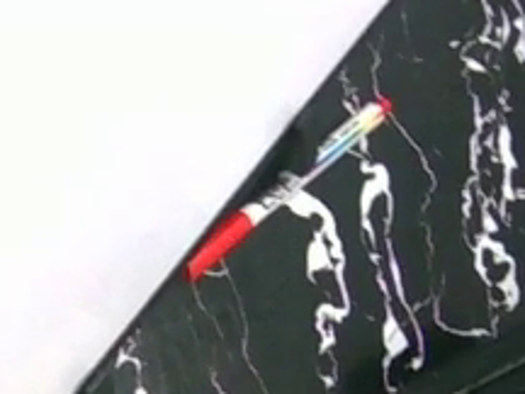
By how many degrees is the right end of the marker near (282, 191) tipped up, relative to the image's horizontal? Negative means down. 39
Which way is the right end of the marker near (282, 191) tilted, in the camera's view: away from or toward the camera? Away.
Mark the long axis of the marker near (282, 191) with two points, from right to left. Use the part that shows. (391, 102) and (184, 273)
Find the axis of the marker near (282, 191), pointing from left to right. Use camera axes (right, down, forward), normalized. (0.58, -0.48, 0.66)
